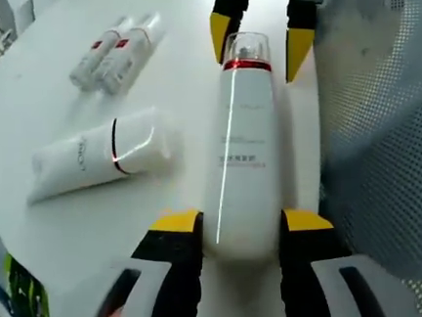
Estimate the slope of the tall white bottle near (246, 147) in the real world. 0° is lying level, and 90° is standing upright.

2 degrees.

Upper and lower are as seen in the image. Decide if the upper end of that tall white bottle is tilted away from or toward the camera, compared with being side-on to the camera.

Away from the camera.

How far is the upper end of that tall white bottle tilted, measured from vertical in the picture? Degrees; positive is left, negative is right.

-3

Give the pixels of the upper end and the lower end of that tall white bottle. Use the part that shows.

(252, 32) and (239, 261)

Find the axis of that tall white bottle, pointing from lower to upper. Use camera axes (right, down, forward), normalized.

(0.13, -0.93, 0.35)

